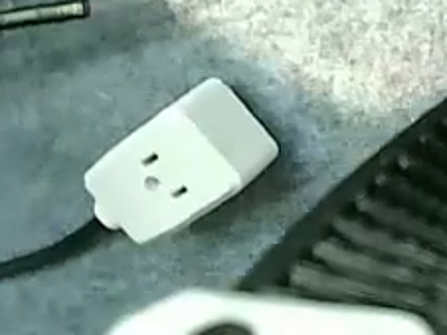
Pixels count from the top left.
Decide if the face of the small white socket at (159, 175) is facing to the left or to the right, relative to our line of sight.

Left.

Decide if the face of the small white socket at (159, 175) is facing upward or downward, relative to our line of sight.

Down.

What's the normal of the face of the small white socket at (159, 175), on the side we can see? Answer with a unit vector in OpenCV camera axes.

[-0.53, 0.44, -0.72]

